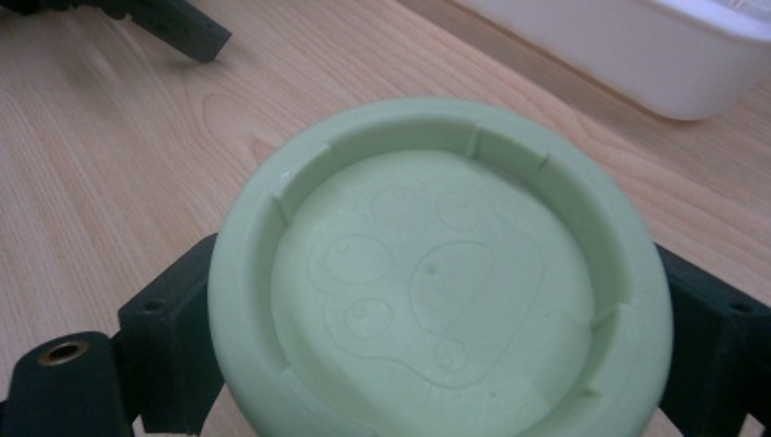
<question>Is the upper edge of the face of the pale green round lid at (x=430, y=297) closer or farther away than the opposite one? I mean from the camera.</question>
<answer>farther away</answer>
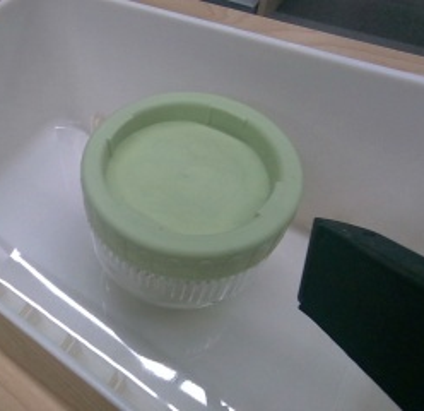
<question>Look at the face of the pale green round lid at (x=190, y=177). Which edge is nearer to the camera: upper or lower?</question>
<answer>lower</answer>
